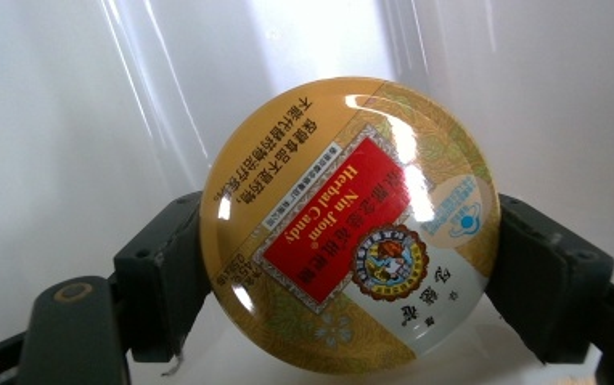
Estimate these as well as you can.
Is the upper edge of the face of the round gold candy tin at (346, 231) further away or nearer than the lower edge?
nearer

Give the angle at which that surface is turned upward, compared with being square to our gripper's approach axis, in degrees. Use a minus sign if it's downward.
10

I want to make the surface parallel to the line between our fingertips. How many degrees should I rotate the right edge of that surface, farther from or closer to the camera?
turn it 1° closer to the camera

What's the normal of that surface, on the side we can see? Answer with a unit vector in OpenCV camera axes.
x=0.01, y=0.14, z=-0.99

